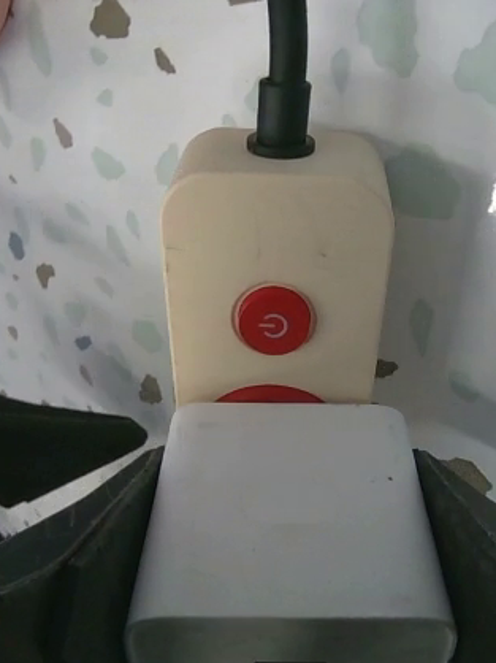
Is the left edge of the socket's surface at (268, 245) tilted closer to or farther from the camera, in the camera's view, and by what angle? farther by 4°
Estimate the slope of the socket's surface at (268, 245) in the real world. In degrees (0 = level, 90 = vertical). 39°
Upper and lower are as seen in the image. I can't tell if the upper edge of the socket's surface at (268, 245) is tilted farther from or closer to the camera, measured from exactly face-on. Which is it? closer
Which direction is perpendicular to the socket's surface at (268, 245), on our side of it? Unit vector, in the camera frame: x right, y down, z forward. x=-0.09, y=0.51, z=-0.86
